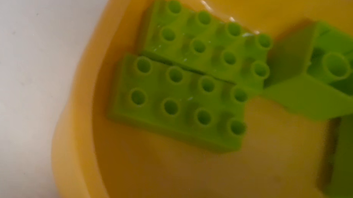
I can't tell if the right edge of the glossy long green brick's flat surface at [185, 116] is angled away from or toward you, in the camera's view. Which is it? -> away
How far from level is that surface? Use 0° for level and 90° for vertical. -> 2 degrees
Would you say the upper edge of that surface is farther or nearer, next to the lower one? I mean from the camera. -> farther
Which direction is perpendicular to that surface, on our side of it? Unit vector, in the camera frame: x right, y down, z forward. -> [0.60, -0.33, -0.73]
